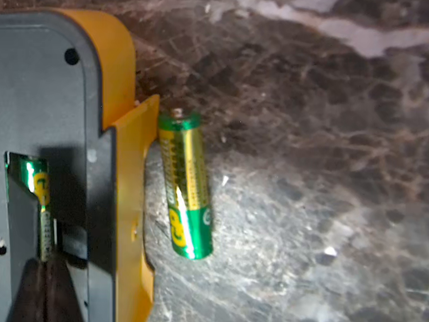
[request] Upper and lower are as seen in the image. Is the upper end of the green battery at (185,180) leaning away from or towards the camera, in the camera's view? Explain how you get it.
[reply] Ends: upper (176,108); lower (195,259)
Axis, lower to upper (right, down, forward): (-0.06, -0.93, -0.37)
Result: Towards the camera
